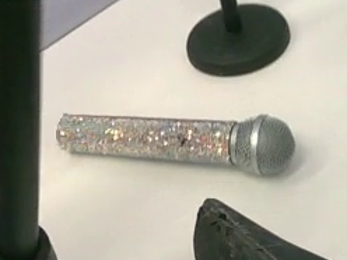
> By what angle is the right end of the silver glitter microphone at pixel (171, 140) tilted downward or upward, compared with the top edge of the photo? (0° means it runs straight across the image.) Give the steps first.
Ends: right (294, 149); left (56, 133)
Result: Downward by 4°.
